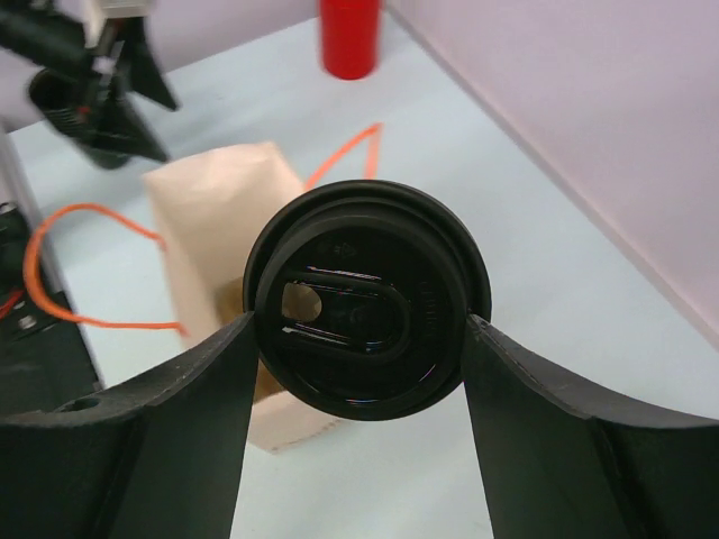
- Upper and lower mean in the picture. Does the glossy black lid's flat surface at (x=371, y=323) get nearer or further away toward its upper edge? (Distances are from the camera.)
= Nearer.
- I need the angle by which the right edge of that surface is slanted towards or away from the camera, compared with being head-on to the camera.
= 4° towards.
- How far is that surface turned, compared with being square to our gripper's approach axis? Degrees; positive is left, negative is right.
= 6
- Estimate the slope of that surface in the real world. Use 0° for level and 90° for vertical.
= 41°.
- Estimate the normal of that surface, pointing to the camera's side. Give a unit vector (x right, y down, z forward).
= x=-0.10, y=0.26, z=-0.96
